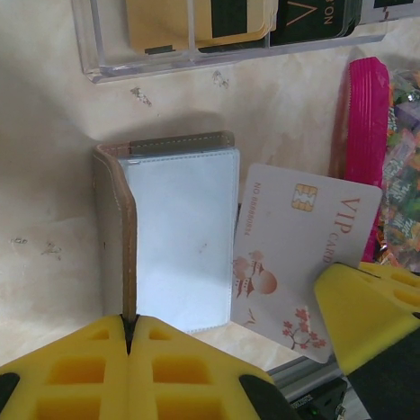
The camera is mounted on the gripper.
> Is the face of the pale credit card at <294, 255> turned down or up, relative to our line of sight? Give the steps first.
Normal (right, down, forward): x=-0.42, y=0.16, z=-0.89
Result: down
